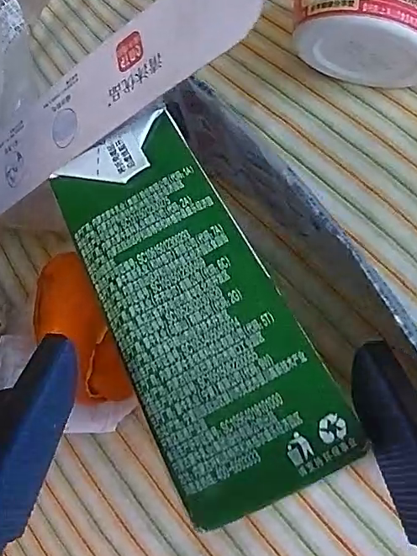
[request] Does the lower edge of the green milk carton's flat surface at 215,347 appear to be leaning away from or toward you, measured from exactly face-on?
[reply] toward me
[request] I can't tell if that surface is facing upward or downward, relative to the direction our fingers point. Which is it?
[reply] upward
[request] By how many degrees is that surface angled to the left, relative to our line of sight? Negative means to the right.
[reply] 13
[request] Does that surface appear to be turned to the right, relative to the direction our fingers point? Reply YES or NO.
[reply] NO
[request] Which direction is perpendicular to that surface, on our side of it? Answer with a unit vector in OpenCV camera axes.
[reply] [-0.23, -0.34, -0.91]
